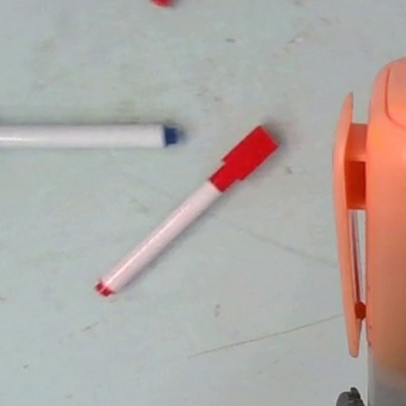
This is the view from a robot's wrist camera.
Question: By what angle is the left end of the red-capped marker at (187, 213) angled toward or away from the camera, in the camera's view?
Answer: away from the camera by 11 deg

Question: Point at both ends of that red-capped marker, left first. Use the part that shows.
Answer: (101, 294) and (270, 135)

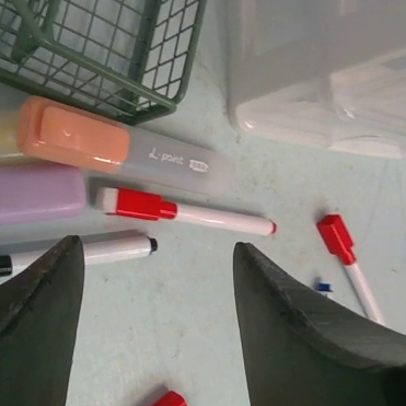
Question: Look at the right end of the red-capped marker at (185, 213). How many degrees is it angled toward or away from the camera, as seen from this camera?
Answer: away from the camera by 38 deg

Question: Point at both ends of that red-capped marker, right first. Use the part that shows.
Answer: (276, 229) and (96, 198)

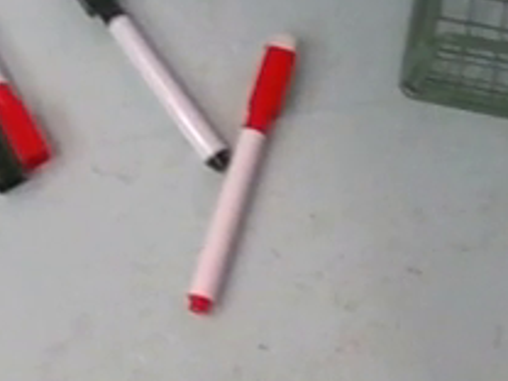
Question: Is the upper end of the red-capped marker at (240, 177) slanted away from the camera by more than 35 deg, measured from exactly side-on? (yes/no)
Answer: no

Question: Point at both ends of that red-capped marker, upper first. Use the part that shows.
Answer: (287, 36) and (196, 313)

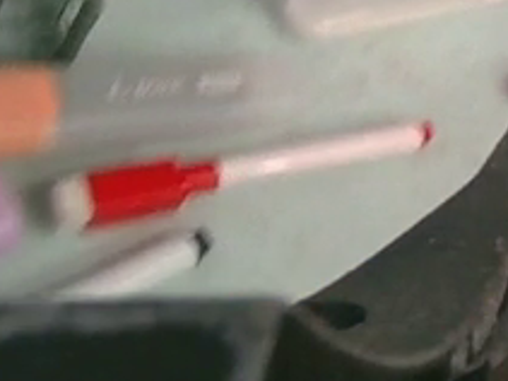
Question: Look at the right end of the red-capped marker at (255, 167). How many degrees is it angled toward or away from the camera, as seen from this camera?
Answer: away from the camera by 28 deg

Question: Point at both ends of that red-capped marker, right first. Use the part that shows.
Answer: (433, 130) and (52, 208)

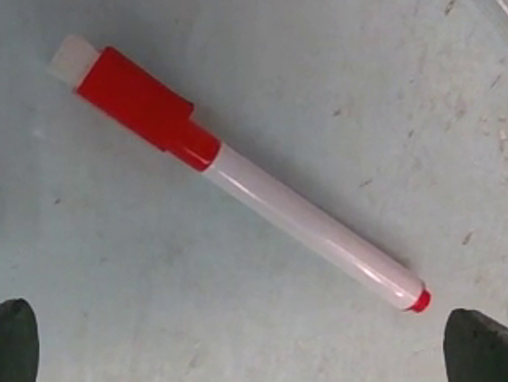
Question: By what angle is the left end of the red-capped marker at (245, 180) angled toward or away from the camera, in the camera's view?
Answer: toward the camera by 24 deg

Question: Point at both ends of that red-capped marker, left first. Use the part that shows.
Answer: (59, 47) and (425, 309)

